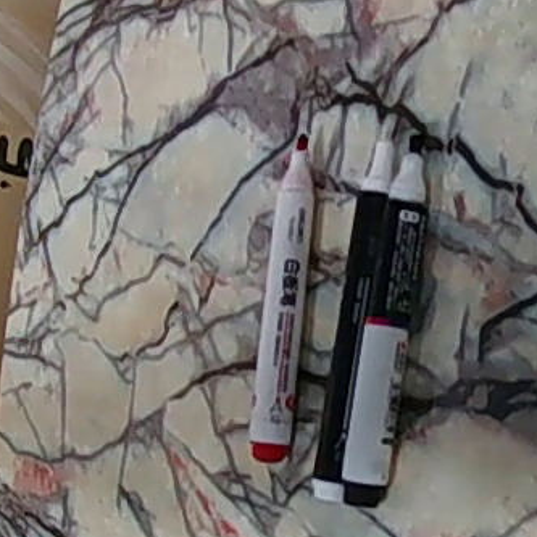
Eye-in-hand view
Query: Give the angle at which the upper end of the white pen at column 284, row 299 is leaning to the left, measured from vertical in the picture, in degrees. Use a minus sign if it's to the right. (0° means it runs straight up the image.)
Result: -6
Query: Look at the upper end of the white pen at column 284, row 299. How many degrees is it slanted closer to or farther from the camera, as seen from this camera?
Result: Farther from the camera by 9 degrees.
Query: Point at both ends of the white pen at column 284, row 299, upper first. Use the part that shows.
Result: column 302, row 135 and column 267, row 463
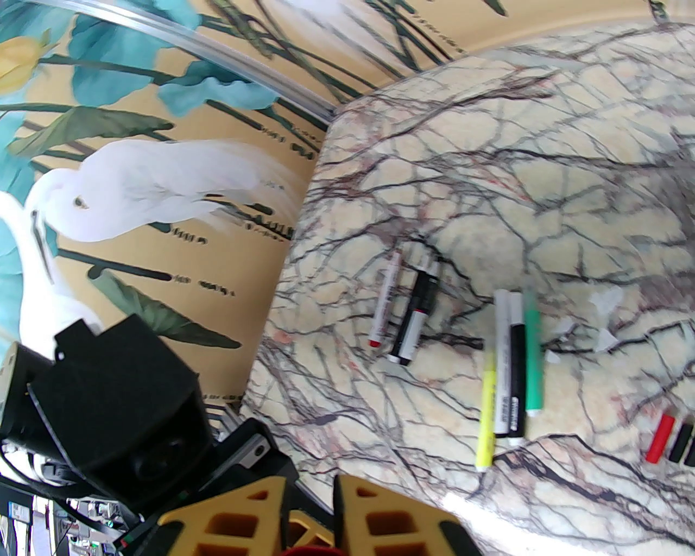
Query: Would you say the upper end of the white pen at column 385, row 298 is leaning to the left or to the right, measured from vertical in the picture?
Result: To the right.
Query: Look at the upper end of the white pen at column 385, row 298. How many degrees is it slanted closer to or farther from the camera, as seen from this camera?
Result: Farther from the camera by 12 degrees.
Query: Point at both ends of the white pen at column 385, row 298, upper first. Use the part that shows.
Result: column 397, row 249 and column 373, row 347
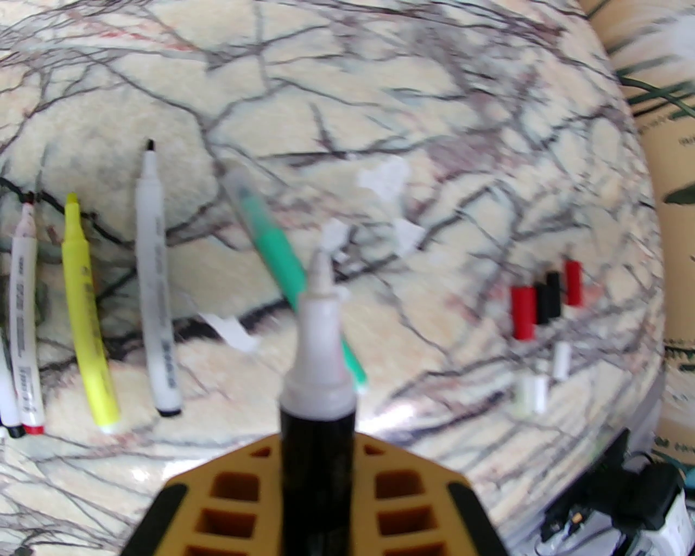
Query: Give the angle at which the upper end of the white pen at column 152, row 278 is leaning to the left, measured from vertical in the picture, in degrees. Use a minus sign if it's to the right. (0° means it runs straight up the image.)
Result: 3
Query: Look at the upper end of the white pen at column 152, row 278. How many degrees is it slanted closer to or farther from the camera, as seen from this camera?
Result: Farther from the camera by 8 degrees.
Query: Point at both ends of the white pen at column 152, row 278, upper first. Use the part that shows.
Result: column 153, row 139 and column 169, row 416
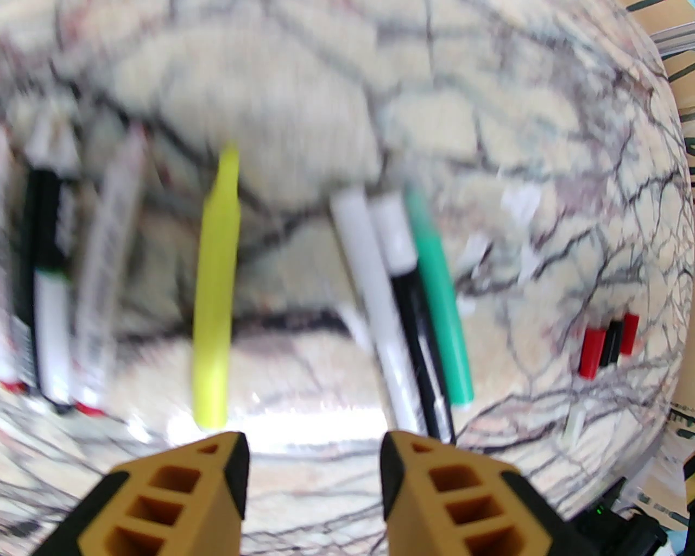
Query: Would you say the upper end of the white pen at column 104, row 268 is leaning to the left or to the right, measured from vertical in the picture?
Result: To the right.
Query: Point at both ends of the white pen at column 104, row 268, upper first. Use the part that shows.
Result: column 141, row 125 and column 92, row 415
